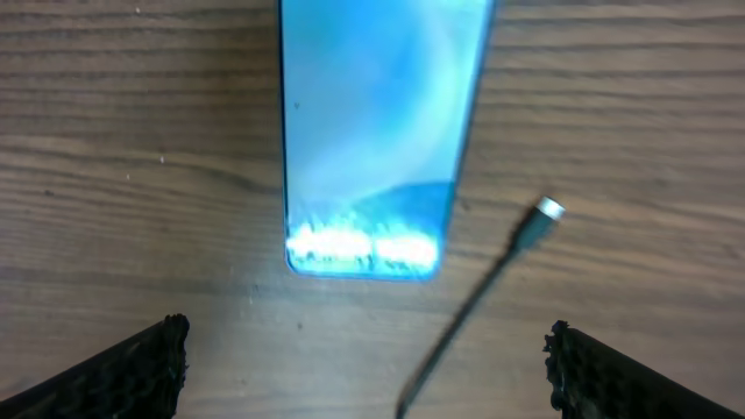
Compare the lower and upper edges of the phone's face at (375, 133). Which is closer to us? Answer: the upper edge
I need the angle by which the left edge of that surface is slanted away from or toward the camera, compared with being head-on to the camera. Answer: 1° toward the camera
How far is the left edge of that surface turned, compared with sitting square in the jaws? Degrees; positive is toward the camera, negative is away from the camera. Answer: 1
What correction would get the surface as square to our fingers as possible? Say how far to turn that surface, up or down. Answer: turn it 4° up
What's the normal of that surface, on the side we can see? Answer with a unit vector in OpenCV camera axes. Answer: [0.01, 0.50, -0.87]
